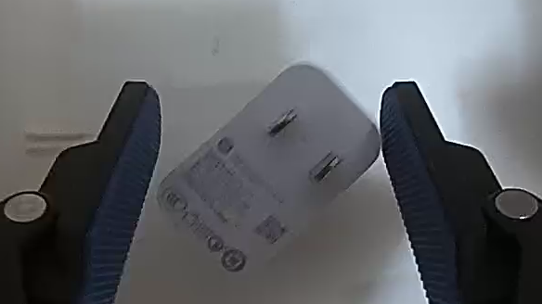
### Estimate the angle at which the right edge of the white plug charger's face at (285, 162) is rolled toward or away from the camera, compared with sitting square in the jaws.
2° toward

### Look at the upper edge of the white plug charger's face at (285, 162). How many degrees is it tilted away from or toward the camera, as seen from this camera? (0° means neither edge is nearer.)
3° toward

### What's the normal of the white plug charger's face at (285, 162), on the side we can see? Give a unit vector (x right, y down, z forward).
x=-0.02, y=0.03, z=-1.00

